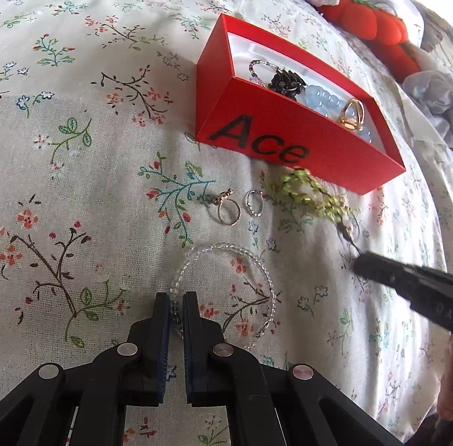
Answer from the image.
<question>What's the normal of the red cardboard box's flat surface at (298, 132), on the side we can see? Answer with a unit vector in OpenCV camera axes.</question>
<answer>[0.00, 0.93, -0.36]</answer>
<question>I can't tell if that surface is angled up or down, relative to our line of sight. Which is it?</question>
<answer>down</answer>
